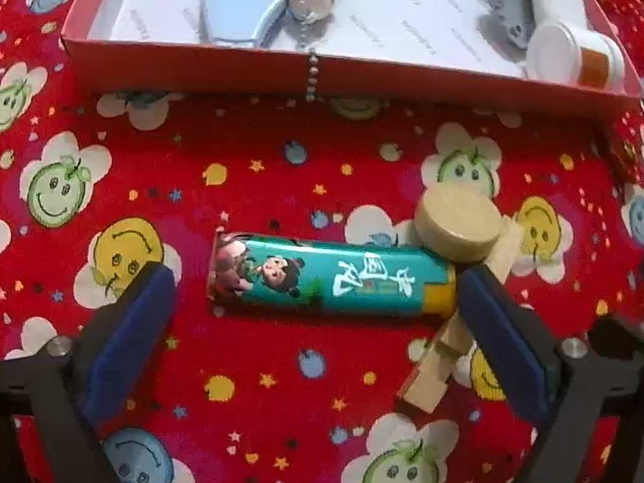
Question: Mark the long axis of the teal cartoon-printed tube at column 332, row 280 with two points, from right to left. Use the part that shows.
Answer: column 455, row 286 and column 209, row 265

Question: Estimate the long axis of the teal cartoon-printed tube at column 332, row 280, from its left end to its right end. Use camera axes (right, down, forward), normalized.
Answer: [0.99, 0.10, 0.13]

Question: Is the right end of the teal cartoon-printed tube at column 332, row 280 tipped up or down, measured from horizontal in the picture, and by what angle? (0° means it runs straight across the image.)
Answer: Down by 5°

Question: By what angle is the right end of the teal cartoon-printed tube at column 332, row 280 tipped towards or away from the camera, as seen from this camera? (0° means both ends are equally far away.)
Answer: Away from the camera by 11°

